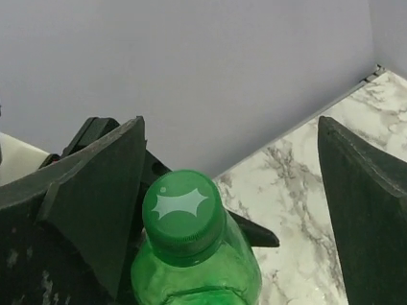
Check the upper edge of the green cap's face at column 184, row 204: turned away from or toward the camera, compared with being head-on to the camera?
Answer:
Away from the camera
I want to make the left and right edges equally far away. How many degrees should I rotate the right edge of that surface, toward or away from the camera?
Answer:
Turn it 6° away from the camera
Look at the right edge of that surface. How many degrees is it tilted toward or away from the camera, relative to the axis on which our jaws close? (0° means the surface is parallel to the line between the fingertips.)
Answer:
3° away from the camera
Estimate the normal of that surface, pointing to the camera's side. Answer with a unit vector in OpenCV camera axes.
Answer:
[-0.05, -0.49, -0.87]
